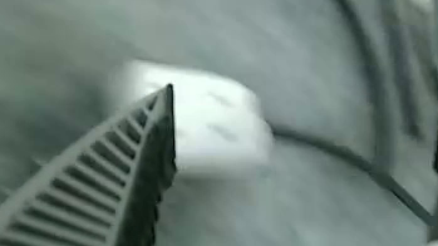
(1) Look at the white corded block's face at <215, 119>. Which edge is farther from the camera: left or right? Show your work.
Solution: Normal (right, down, forward): x=0.61, y=-0.24, z=-0.76
Result: Right
